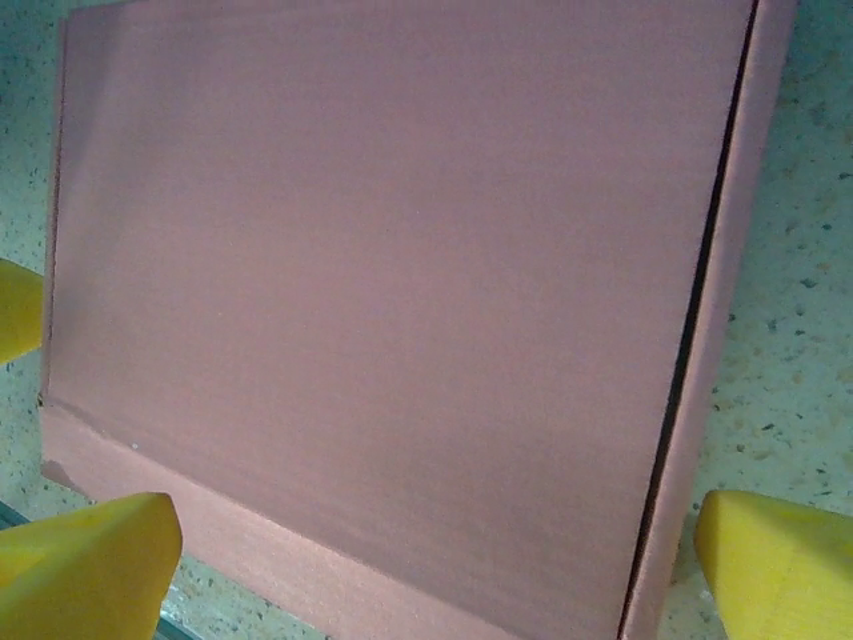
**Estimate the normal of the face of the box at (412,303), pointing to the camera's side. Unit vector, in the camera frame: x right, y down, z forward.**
[-0.48, 0.01, -0.88]

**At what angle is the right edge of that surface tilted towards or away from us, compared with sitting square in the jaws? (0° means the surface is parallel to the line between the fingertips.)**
towards by 28 deg

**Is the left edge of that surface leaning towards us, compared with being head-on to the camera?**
no

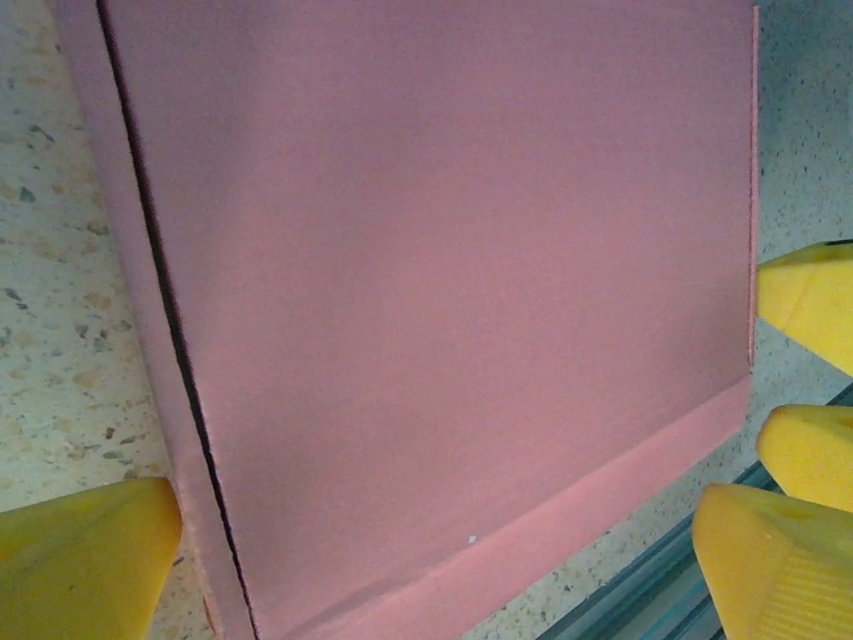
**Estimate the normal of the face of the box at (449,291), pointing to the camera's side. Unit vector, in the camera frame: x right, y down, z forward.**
[0.55, 0.11, -0.83]

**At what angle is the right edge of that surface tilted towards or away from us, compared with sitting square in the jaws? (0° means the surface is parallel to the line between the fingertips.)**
away by 35 deg

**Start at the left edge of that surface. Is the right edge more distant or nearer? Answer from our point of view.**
more distant

